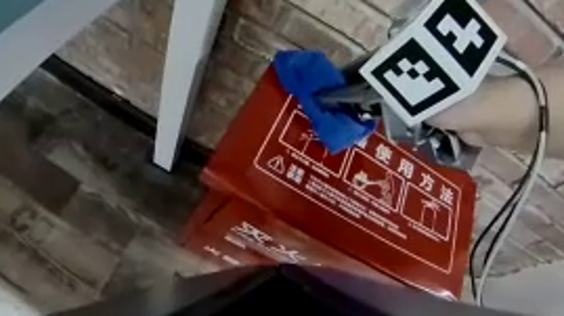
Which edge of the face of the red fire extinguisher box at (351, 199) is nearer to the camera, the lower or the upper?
The lower edge
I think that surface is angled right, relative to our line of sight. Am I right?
Yes
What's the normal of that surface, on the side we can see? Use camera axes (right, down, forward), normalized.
(0.35, -0.30, -0.89)
